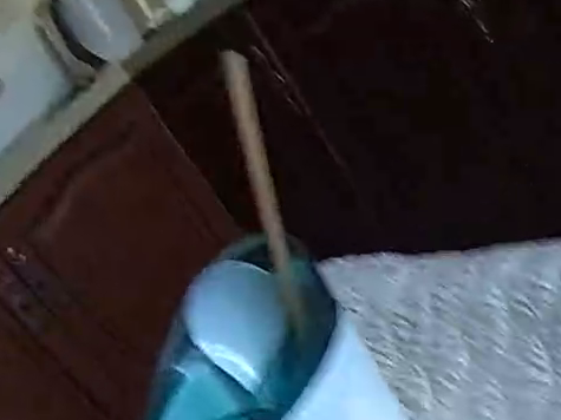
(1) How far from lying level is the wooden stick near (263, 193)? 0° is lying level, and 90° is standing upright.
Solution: 62 degrees
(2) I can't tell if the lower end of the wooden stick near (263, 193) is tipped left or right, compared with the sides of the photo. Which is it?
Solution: right
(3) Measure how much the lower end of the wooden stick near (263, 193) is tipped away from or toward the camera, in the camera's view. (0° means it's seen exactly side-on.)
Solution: toward by 4 degrees
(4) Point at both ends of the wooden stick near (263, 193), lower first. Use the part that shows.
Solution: (303, 337) and (233, 48)
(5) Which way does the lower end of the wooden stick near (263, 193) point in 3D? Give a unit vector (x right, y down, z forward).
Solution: x=0.28, y=0.96, z=-0.04
